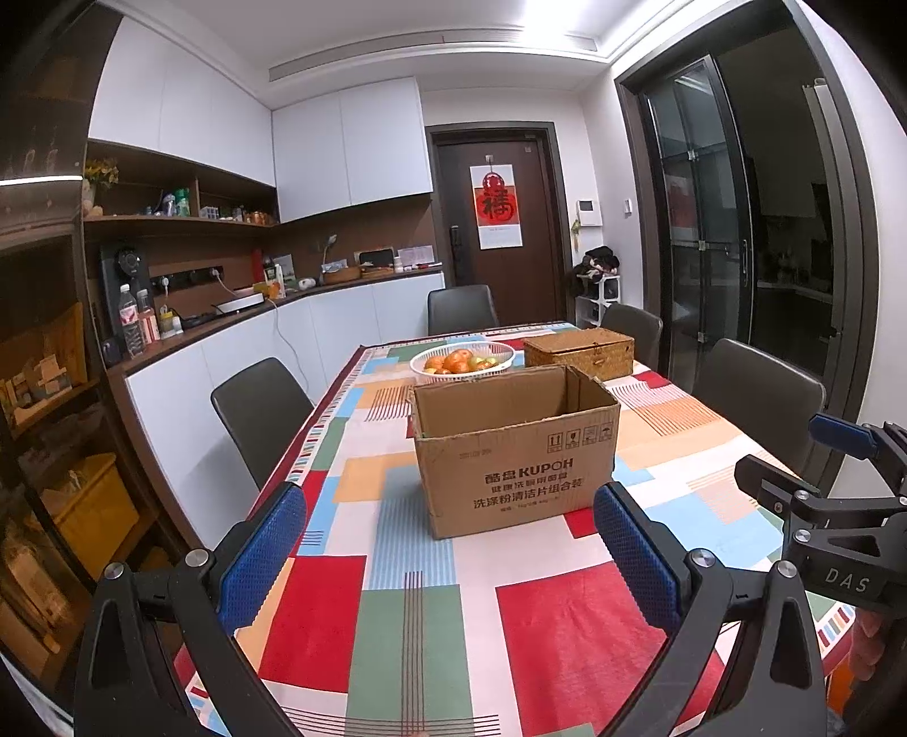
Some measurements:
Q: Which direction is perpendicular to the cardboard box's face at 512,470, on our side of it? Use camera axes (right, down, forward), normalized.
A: (0.12, 0.34, -0.93)
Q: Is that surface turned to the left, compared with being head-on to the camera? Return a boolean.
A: False
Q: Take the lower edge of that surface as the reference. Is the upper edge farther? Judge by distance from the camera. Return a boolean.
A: False
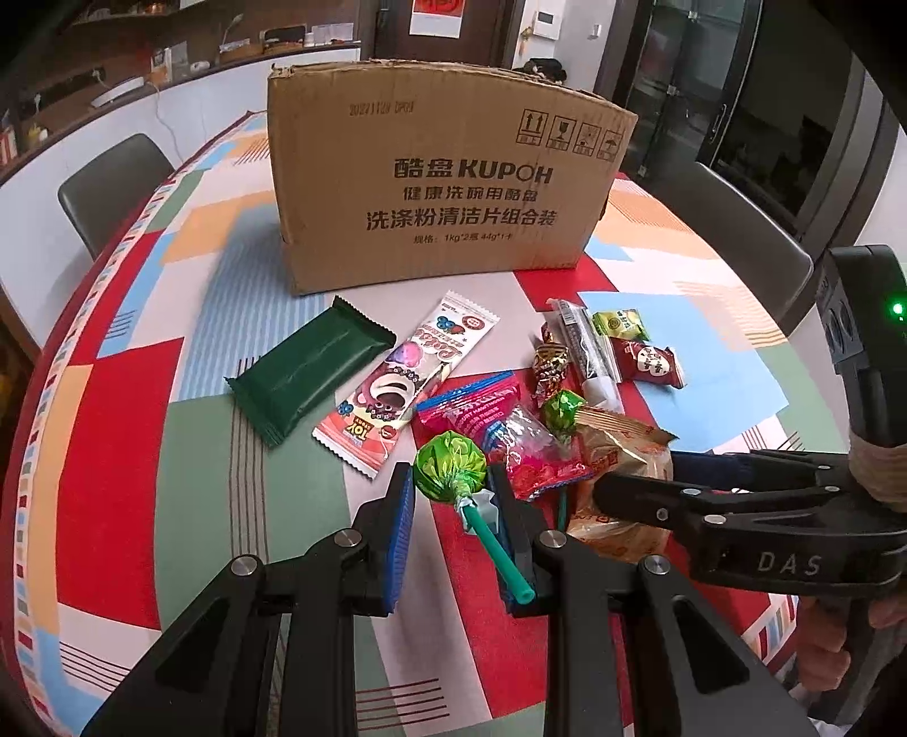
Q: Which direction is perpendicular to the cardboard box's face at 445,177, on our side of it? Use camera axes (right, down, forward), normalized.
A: (0.30, 0.79, -0.53)
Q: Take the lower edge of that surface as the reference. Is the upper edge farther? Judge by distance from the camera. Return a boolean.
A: False
